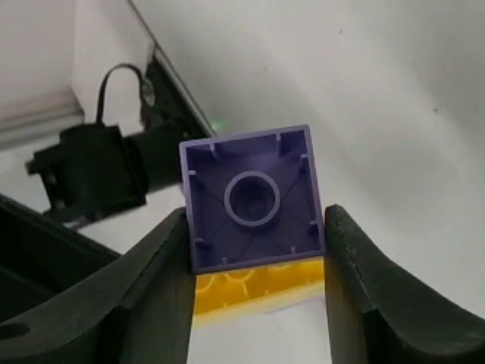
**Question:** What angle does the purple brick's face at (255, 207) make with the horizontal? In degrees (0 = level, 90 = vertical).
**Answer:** 69°.

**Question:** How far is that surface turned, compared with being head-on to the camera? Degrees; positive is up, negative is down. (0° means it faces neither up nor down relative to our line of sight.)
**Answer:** 17

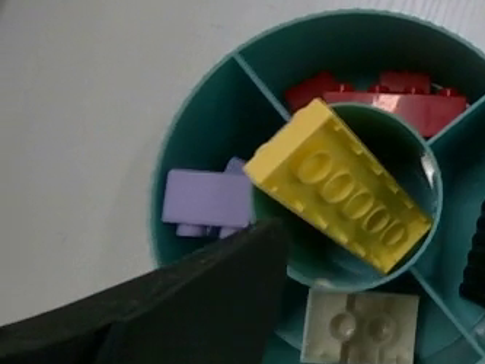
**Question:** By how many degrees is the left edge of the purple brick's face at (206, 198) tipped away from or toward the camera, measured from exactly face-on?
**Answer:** 21° away.

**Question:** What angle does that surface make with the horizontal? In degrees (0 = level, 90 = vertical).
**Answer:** 0°.

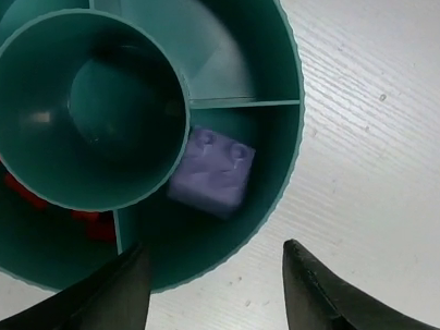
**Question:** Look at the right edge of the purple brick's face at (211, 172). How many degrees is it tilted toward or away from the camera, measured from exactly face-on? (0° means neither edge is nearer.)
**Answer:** 7° away.

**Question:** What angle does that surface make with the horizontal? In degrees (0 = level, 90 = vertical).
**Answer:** 9°.

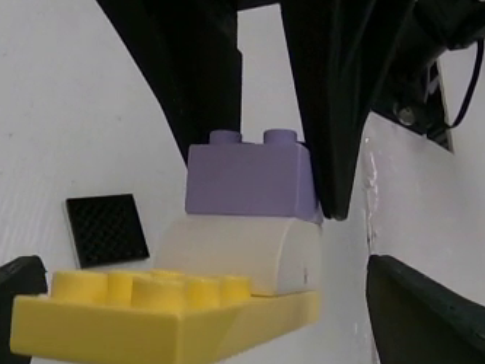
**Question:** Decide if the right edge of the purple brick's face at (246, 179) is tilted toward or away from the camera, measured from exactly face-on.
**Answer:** Toward.

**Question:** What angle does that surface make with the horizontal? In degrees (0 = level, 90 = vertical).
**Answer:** 55°.

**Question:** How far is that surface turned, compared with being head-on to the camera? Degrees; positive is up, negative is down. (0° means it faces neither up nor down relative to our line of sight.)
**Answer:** 12

